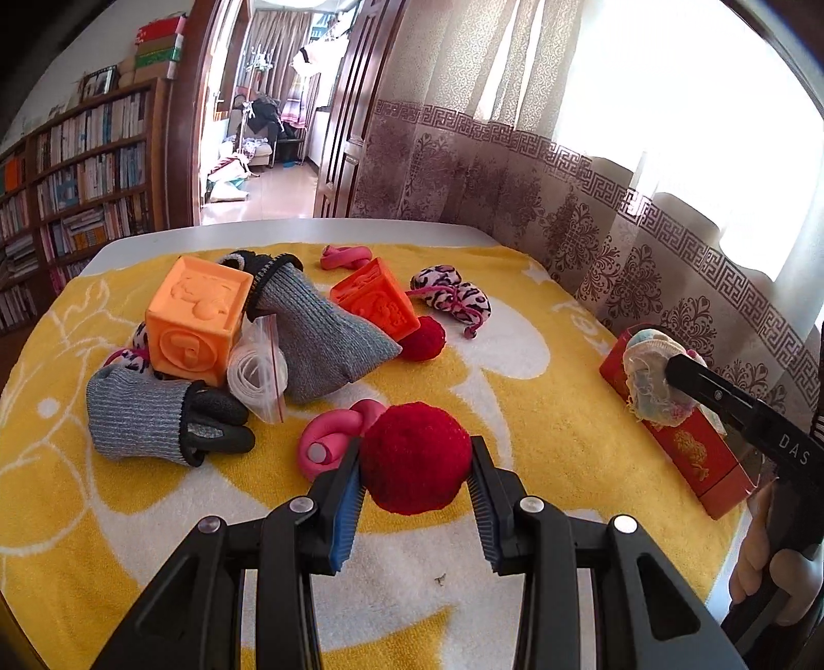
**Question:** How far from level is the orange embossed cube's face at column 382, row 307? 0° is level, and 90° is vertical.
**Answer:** 77°

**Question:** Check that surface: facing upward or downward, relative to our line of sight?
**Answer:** Down

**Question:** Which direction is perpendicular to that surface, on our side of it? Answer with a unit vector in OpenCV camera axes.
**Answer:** x=0.19, y=0.41, z=-0.89

